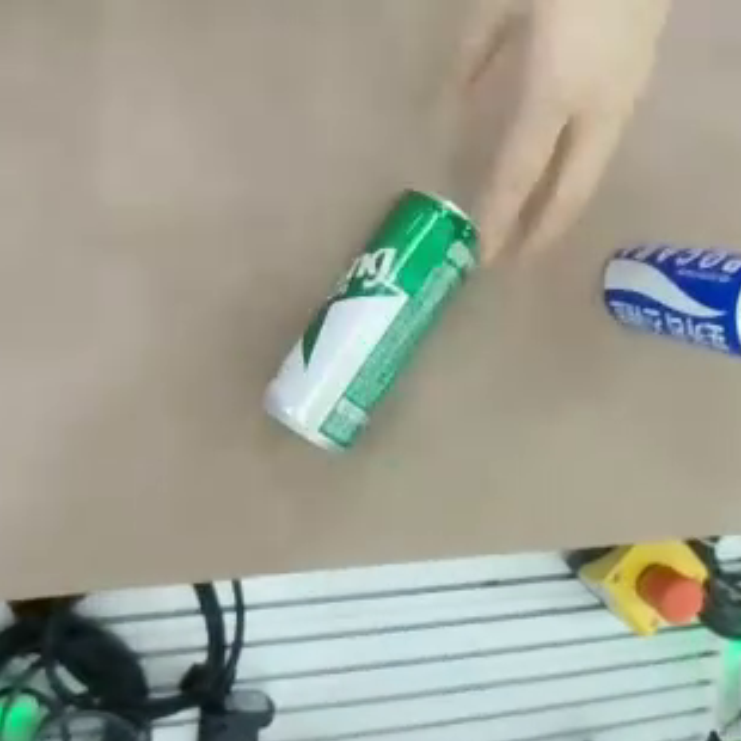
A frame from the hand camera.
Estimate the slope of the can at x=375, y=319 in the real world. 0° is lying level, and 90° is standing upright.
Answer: 1 degree
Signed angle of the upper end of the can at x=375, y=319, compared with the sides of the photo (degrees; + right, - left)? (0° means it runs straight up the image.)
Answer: 34
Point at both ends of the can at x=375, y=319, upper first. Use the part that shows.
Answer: x=454, y=206 and x=299, y=435
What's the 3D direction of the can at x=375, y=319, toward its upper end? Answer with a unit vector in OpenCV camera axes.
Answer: x=0.55, y=-0.83, z=-0.03
